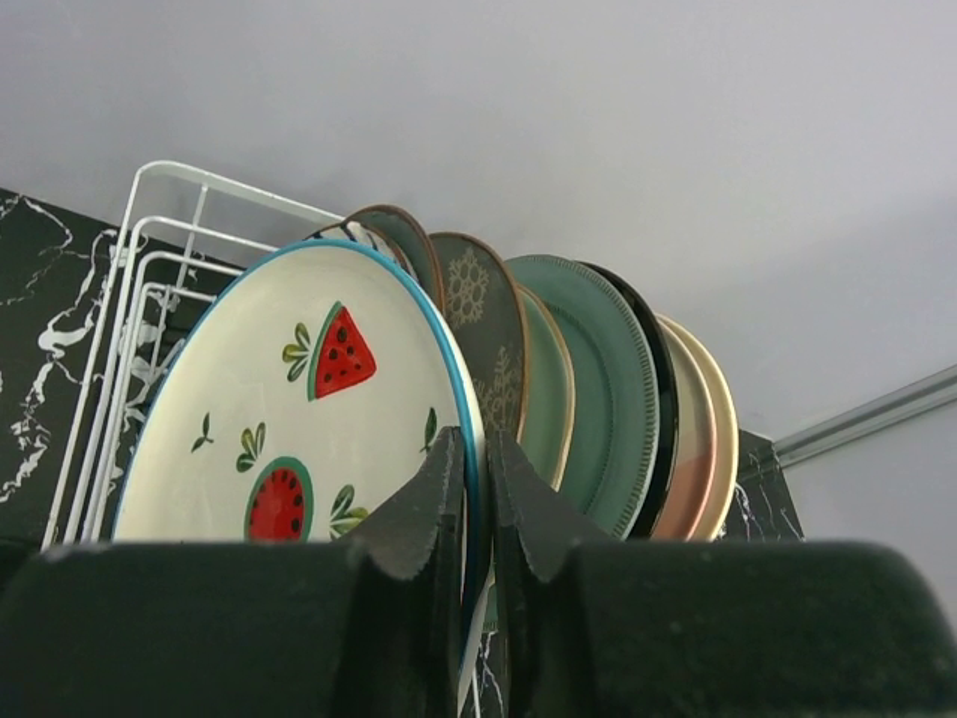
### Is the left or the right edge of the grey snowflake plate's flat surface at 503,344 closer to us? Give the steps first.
Normal (right, down, forward): (-0.86, -0.17, -0.48)
Result: The right edge.

